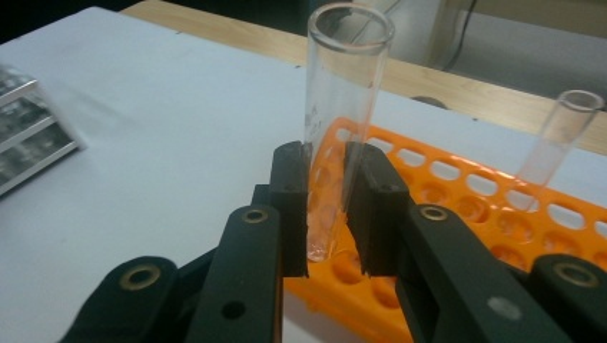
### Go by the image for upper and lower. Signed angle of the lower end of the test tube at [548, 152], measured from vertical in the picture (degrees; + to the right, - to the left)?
-32

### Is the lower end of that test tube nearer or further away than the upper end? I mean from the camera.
Further away.

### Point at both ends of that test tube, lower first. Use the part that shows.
[515, 207] and [586, 91]

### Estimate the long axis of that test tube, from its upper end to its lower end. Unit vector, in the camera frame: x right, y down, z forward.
[0.21, 0.61, 0.76]

